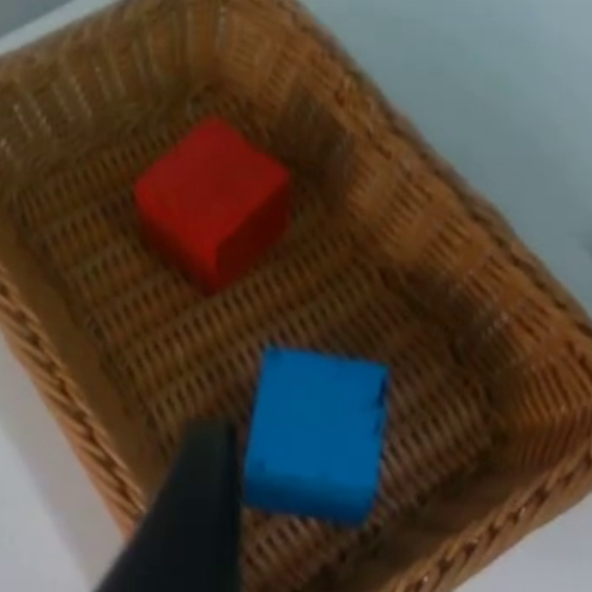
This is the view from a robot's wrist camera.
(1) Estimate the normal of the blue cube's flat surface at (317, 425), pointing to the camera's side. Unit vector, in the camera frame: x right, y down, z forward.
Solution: [0.05, -0.45, -0.89]
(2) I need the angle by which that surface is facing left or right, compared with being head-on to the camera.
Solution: Right by 4°.
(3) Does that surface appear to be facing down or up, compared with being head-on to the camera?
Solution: Up.
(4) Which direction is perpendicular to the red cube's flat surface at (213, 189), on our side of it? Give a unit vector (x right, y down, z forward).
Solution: [0.03, -0.42, -0.91]
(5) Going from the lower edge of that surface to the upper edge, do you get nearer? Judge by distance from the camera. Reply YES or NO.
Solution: NO
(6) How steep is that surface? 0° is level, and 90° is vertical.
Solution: 3°.
